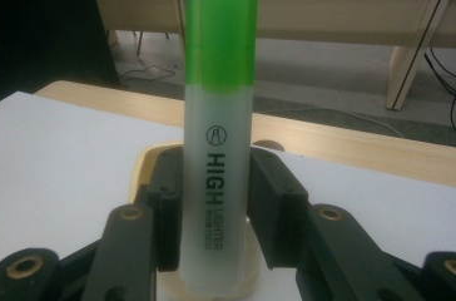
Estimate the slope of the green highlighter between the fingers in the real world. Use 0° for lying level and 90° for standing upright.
57°
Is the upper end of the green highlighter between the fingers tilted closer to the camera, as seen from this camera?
yep
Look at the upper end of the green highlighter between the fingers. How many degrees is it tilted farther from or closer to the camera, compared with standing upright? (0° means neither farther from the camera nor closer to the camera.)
32° farther
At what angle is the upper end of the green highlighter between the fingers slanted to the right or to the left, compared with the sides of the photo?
2° right
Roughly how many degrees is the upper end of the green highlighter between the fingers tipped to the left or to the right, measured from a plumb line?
8° right
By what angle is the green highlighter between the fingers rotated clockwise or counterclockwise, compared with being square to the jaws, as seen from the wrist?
0°
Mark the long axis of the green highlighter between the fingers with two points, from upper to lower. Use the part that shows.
(222, 0) and (212, 296)
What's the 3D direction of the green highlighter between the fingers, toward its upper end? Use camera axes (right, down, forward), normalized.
(0.04, -0.98, -0.19)
